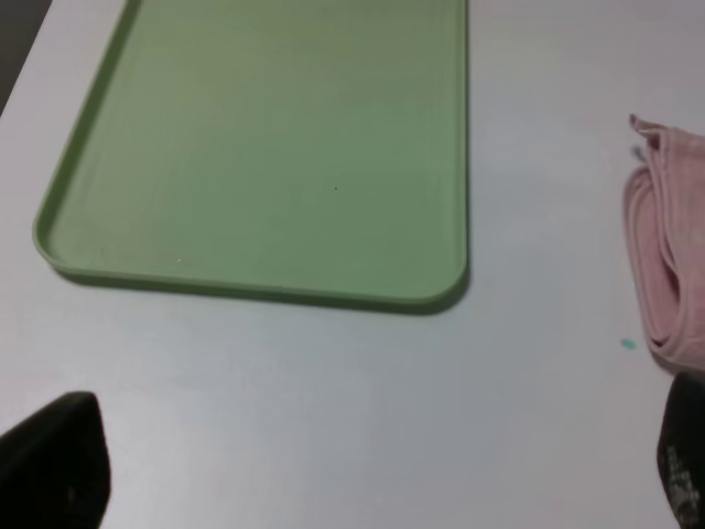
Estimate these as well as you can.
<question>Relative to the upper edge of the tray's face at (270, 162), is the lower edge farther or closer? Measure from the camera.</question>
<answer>Closer</answer>
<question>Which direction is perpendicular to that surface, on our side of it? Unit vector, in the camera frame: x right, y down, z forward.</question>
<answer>x=0.04, y=-0.54, z=-0.84</answer>
